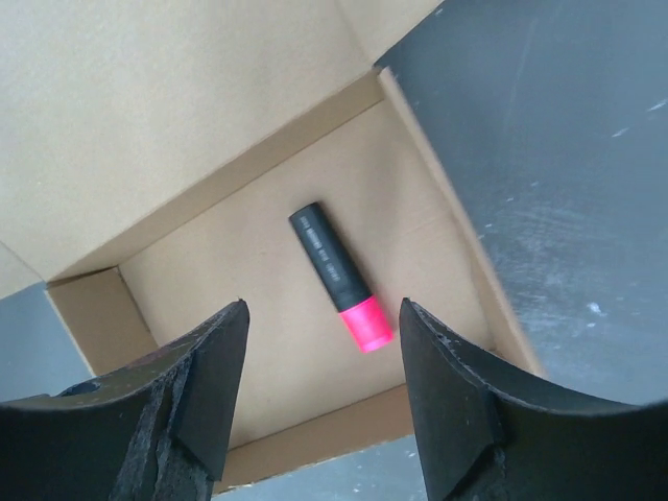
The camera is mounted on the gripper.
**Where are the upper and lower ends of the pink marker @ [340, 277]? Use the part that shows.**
[301, 209] and [380, 347]

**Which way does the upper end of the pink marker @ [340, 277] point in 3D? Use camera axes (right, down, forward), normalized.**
[-0.50, -0.87, 0.03]

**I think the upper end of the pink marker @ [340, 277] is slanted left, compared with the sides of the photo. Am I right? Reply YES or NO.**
YES

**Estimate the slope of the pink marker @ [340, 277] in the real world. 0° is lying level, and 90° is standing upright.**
4 degrees

